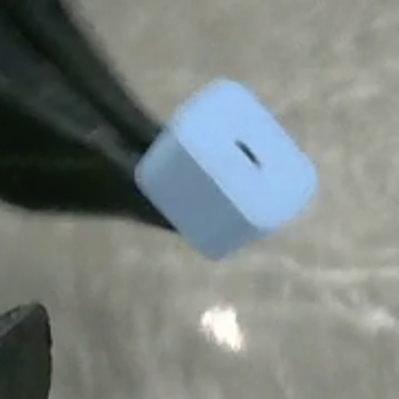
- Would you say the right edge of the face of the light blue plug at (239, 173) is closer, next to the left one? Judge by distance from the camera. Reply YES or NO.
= NO
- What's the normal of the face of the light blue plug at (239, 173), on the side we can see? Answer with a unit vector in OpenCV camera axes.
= x=0.22, y=-0.26, z=-0.94
